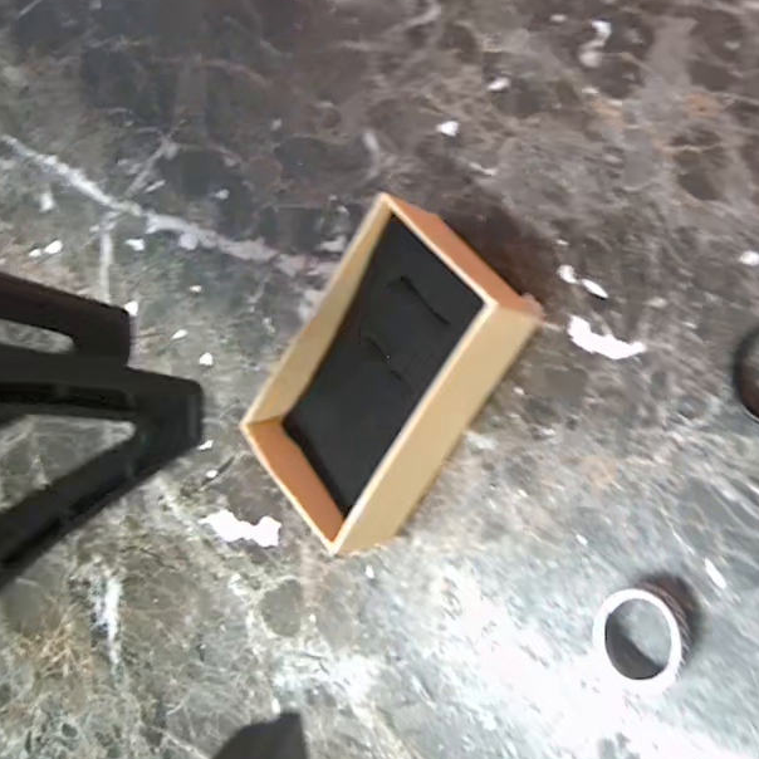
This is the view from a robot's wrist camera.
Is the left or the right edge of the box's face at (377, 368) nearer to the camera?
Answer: the right edge
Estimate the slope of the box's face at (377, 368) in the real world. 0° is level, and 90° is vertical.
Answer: 2°
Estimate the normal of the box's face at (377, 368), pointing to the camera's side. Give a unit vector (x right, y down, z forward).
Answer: (-0.64, -0.05, -0.76)
